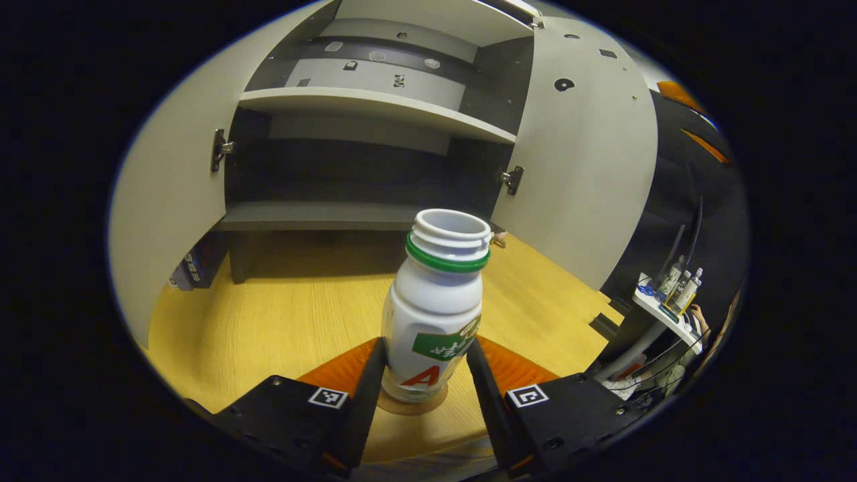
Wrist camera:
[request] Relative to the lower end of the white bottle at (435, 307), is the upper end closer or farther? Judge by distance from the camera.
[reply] closer
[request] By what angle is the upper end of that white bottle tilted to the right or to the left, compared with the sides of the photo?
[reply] 13 deg right
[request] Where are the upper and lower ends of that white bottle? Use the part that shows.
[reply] (455, 210) and (410, 402)
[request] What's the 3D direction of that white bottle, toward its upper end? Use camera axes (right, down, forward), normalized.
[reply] [0.14, -0.95, -0.26]
